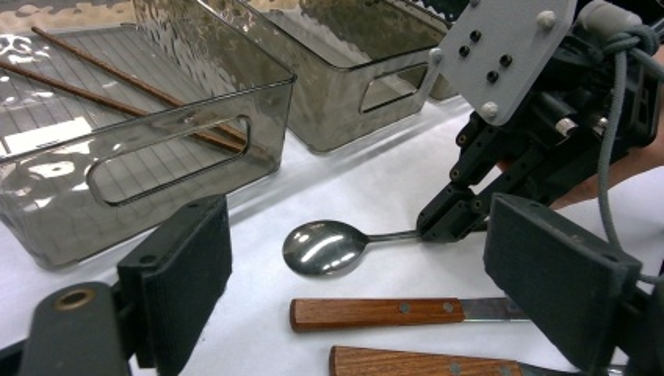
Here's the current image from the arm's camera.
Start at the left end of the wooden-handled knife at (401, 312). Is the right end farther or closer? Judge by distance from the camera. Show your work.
Ends: right (524, 307); left (290, 316)
Axis, left to right (right, down, forward): [0.97, 0.06, 0.25]
Result: Farther

